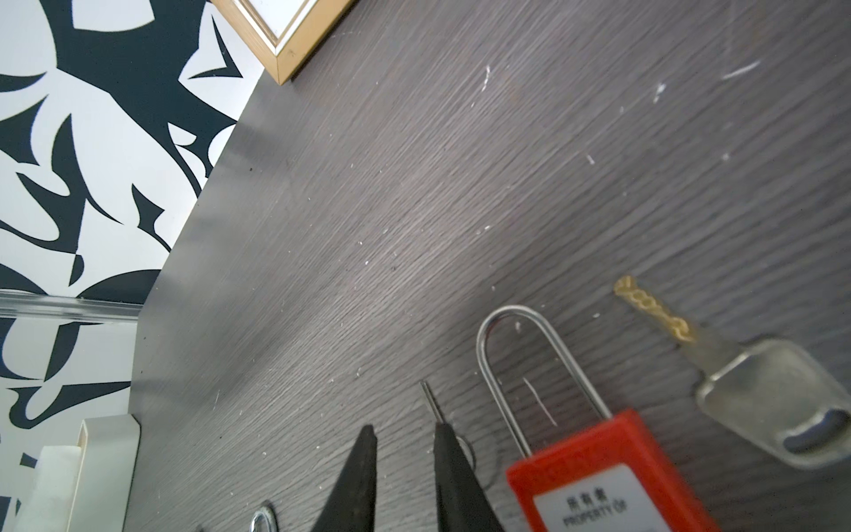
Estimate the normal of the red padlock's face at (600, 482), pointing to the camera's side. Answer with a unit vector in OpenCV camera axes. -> x=-0.61, y=-0.19, z=-0.77
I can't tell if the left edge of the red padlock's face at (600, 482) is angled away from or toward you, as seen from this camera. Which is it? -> away
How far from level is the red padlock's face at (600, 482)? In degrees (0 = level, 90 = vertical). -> 0°
